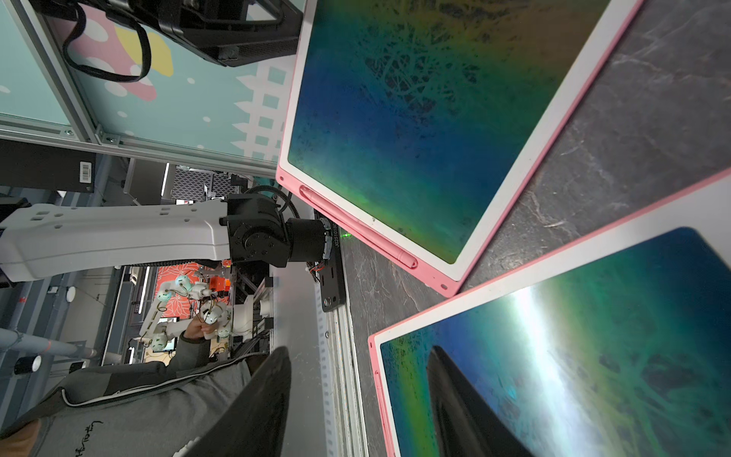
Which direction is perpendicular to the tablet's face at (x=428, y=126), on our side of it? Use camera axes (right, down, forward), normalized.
x=-0.49, y=0.32, z=-0.81
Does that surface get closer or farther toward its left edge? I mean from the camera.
Farther
